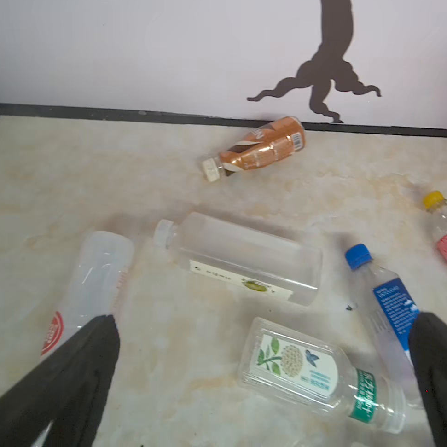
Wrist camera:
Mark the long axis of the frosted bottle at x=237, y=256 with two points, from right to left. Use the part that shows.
x=319, y=283 and x=156, y=228
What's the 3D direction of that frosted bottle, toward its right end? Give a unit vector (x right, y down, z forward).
[0.94, 0.30, -0.15]
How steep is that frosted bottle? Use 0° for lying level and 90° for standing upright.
0 degrees.
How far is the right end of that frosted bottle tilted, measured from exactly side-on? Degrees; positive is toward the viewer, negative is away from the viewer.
5
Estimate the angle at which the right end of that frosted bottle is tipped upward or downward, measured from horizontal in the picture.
Down by 19 degrees.
